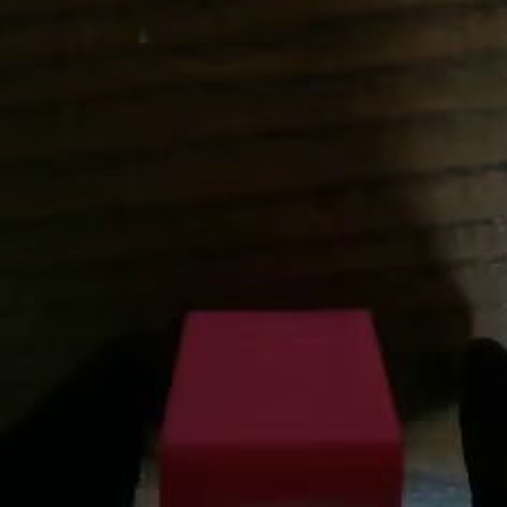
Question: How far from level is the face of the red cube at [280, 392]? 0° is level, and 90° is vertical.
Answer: 88°

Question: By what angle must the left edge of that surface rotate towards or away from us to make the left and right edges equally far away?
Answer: 0°

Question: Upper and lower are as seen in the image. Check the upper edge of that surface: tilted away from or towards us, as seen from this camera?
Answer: away from us

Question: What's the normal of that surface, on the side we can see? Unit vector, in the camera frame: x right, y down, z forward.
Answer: [-0.01, -0.89, -0.46]

